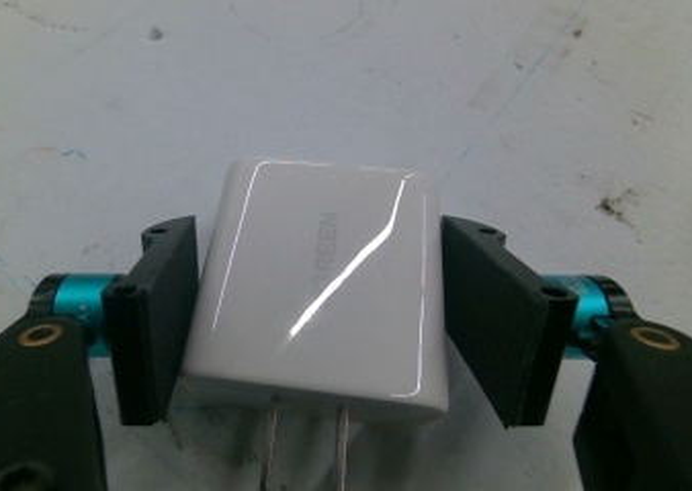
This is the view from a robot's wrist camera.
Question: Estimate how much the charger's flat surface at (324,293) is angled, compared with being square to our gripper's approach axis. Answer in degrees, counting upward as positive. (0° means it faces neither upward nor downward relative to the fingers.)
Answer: 43

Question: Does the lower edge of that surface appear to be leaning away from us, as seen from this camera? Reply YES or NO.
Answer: NO

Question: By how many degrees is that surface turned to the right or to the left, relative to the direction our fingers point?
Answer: 3 deg left

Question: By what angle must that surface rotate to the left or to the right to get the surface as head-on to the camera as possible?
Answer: Turn it 4 deg left

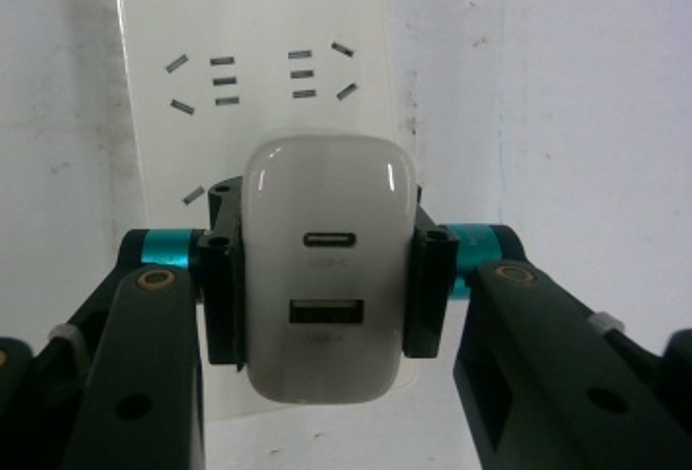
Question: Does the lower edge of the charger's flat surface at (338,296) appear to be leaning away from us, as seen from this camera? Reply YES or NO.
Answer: YES

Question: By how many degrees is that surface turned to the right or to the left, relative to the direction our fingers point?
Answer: 2 deg right

